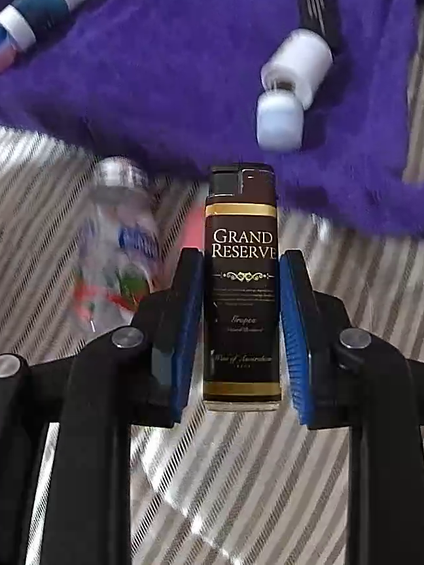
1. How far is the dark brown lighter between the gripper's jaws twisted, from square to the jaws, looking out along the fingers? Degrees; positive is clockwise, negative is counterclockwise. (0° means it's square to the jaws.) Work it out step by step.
Ends: upper (243, 164); lower (241, 411)
Axis, lower to upper (right, down, forward): [0.03, -0.99, 0.15]
Fingers: [0.07, -0.54, 0.84]
Result: 1
